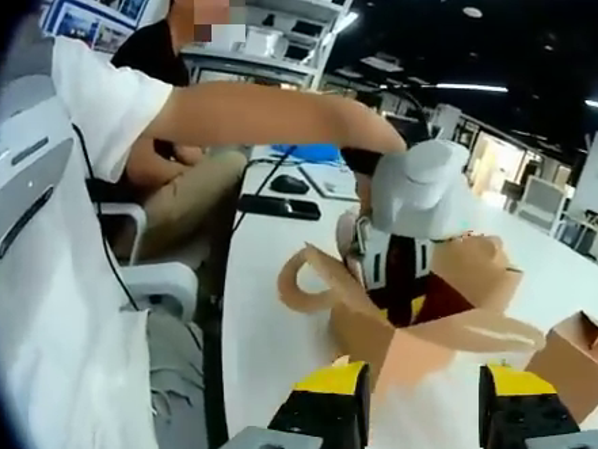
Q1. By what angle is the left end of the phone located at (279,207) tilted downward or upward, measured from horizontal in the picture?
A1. up by 7°

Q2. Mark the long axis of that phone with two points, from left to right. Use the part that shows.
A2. (237,202) and (321,212)

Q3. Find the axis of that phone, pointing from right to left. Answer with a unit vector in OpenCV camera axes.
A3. x=-0.99, y=-0.11, z=-0.08

